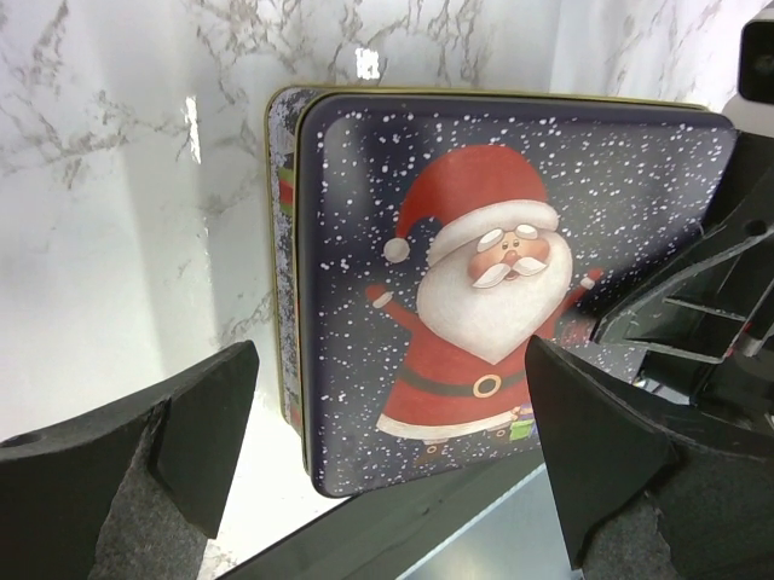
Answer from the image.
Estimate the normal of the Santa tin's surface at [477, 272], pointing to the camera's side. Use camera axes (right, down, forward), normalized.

(0.33, 0.47, -0.82)

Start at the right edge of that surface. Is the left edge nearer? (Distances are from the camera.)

yes

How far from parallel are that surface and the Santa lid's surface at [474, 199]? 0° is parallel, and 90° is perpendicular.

1 deg

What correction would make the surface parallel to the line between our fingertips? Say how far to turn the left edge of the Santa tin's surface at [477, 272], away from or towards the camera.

turn it 20 deg away from the camera

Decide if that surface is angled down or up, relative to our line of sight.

down

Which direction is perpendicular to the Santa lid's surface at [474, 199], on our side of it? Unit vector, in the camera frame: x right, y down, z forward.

(0.34, 0.47, -0.81)

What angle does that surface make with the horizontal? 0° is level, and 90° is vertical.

17 deg

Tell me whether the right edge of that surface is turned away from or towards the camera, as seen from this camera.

away

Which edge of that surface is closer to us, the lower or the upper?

upper

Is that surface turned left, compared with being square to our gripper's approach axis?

no

